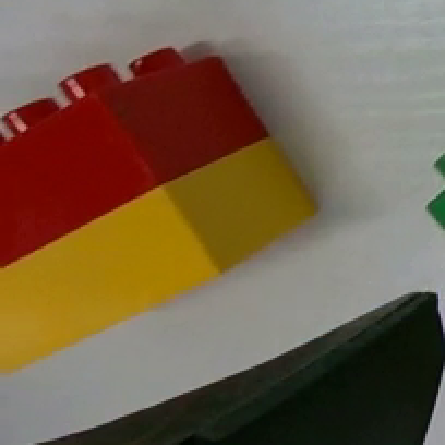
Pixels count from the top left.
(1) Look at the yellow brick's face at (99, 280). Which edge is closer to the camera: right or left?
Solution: right
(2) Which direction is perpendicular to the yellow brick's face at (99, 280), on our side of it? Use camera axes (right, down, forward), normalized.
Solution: x=-0.60, y=0.36, z=-0.71
